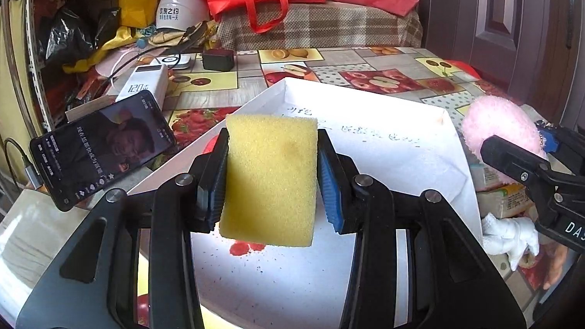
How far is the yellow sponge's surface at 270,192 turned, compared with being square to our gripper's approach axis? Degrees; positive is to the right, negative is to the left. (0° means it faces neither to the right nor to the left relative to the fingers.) -4
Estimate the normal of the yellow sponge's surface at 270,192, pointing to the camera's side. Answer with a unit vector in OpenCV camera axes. [0.05, -0.01, -1.00]
